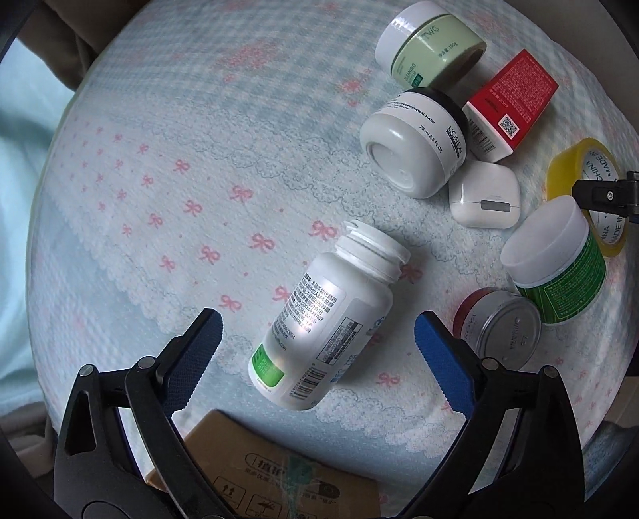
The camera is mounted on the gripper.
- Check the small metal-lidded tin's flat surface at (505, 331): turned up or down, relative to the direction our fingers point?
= up
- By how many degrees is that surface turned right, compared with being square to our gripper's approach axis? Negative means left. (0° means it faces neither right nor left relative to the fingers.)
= -8
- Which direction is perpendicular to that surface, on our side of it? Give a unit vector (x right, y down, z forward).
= (-0.13, 0.03, -0.99)
